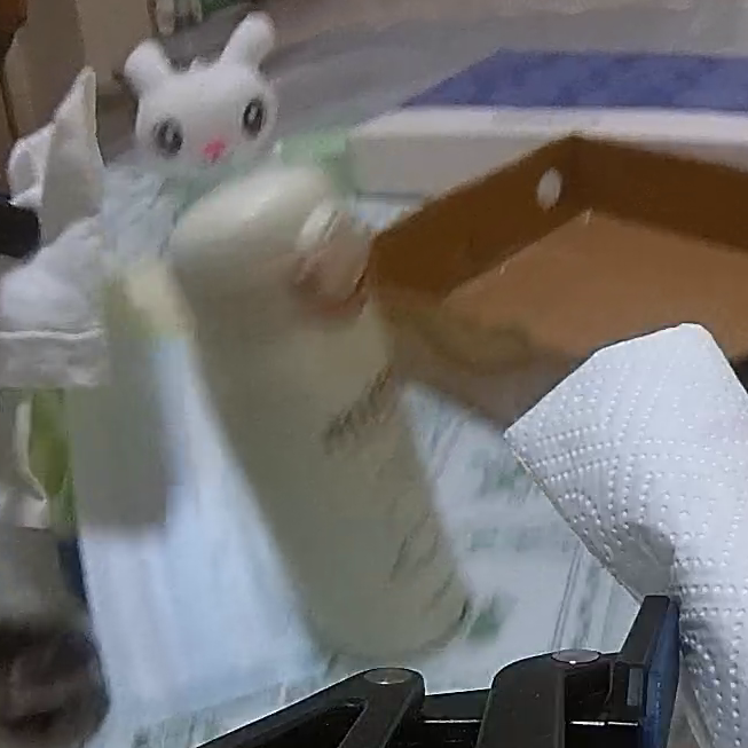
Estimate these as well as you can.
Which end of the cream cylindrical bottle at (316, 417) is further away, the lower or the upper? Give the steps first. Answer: Ends: upper (243, 175); lower (413, 653)
Axis, lower to upper (right, down, forward): x=-0.27, y=-0.85, z=-0.46
Result: lower
